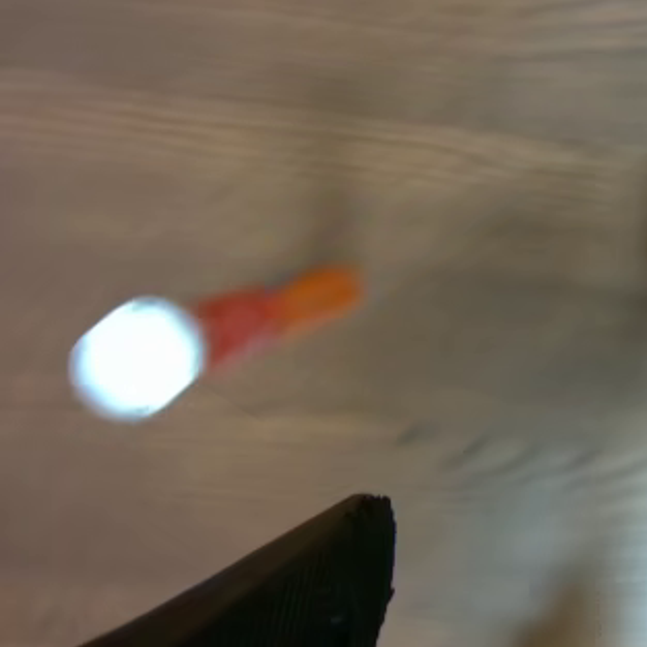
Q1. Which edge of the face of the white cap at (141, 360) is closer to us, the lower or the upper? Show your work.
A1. Normal (right, down, forward): (-0.35, 0.19, -0.92)
Result: Upper.

